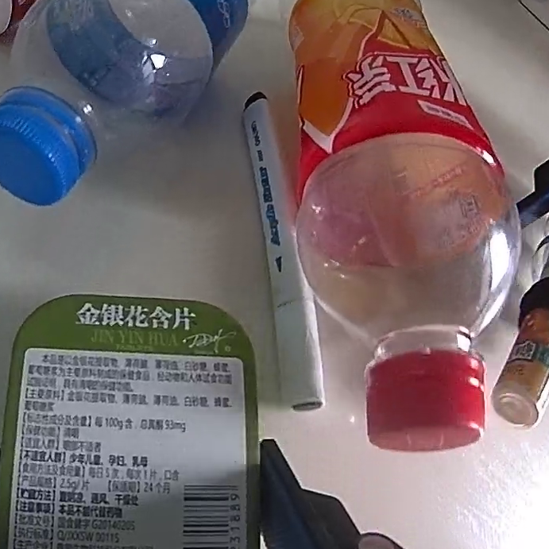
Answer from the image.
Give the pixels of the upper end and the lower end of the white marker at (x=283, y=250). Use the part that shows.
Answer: (x=249, y=93) and (x=305, y=410)
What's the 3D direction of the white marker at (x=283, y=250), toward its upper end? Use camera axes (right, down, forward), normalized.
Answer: [-0.13, -0.87, 0.48]
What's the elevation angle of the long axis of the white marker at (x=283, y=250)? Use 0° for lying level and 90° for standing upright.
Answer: 0°
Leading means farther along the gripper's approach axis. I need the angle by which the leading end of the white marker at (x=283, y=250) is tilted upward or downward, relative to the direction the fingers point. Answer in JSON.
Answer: {"direction": "up", "degrees": 53}
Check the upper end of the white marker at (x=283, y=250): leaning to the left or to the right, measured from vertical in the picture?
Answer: left
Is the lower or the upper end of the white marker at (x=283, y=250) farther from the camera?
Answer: upper
